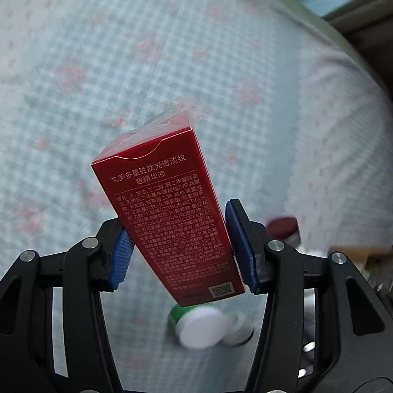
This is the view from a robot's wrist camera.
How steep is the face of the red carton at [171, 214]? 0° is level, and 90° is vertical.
30°
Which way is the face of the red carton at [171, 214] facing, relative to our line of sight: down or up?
down
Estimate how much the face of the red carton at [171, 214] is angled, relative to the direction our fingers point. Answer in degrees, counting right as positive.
0
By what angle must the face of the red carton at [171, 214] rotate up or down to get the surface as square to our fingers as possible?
turn it 1° up
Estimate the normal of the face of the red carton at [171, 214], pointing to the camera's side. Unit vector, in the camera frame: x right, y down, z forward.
[0.06, 0.46, -0.89]
